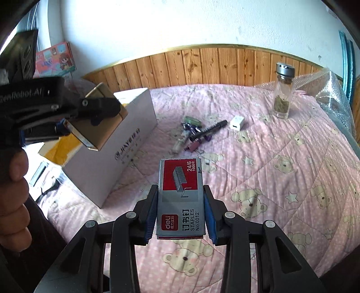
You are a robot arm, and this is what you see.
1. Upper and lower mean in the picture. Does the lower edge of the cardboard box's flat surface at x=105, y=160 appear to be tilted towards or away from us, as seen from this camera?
Away
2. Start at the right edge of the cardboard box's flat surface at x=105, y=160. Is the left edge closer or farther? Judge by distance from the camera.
Closer
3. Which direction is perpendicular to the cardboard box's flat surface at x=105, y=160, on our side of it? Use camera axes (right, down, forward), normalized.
[0.95, 0.10, -0.30]
